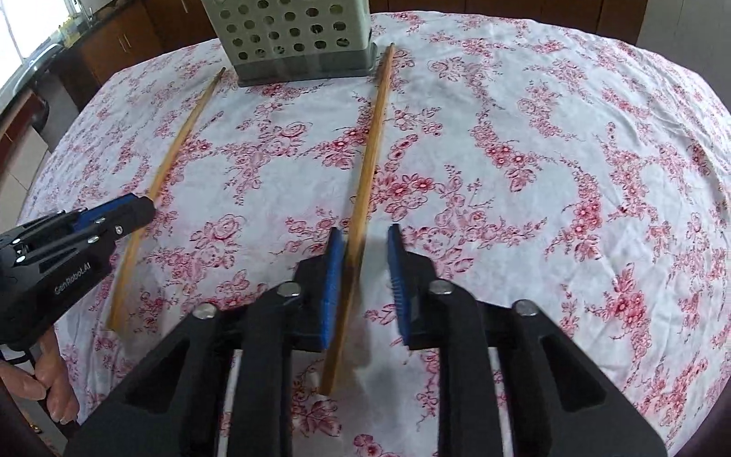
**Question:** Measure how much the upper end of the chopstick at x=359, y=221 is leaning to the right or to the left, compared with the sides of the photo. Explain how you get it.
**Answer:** Ends: upper x=391, y=43; lower x=327, y=395
Result: right by 10 degrees

